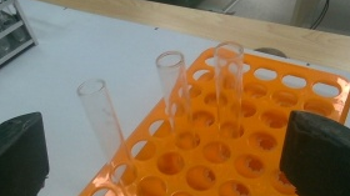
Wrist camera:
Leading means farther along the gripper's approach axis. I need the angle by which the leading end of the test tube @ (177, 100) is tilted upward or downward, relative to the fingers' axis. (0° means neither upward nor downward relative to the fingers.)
57° down

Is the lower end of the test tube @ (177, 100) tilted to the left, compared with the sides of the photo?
no

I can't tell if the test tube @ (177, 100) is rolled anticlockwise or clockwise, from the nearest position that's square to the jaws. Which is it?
anticlockwise

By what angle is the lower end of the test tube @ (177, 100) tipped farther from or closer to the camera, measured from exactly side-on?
48° farther

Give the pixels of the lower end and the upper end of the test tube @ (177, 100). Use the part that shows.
(187, 148) and (167, 51)

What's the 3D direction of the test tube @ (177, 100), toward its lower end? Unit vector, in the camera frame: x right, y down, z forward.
[0.15, 0.69, 0.71]

